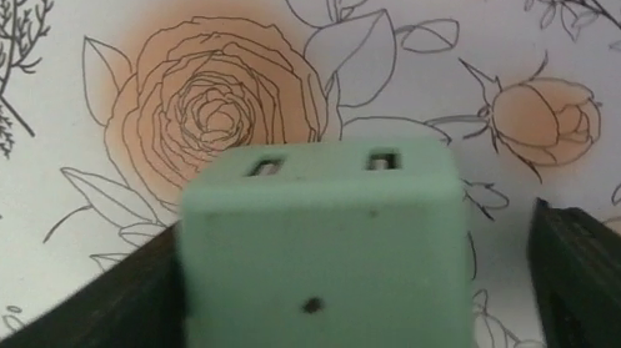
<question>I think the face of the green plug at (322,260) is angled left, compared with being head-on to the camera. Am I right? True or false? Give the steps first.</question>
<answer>Normal (right, down, forward): (-0.19, 0.27, -0.94)
Result: true</answer>
